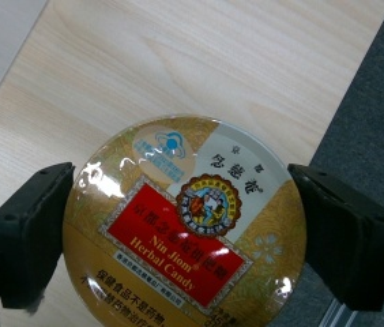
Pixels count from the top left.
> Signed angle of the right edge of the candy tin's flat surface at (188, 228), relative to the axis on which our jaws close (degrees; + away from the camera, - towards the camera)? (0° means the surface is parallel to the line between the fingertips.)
-2
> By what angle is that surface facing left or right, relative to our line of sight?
Right by 5 degrees
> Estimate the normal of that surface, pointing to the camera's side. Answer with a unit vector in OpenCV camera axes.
x=0.11, y=0.06, z=-0.99
